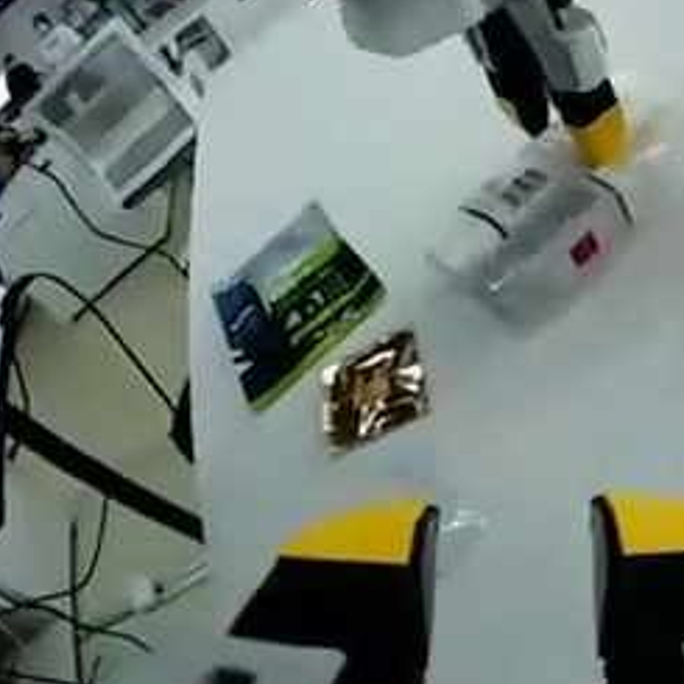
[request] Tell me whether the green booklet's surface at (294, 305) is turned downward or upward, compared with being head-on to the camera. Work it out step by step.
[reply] Normal (right, down, forward): (-0.57, -0.53, -0.63)
Result: up
